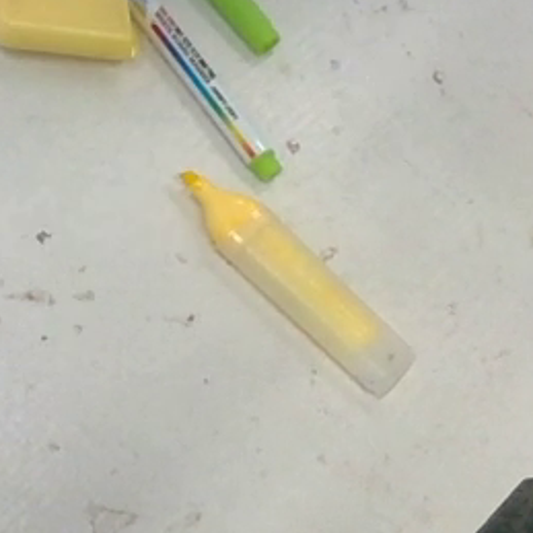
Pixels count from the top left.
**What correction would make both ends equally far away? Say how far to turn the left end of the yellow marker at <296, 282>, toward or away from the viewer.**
turn it 1 deg toward the viewer

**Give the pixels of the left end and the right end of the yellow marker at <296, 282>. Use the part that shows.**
<182, 175> and <400, 379>

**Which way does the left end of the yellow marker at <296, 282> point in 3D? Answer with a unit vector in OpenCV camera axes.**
(-0.71, -0.70, 0.04)

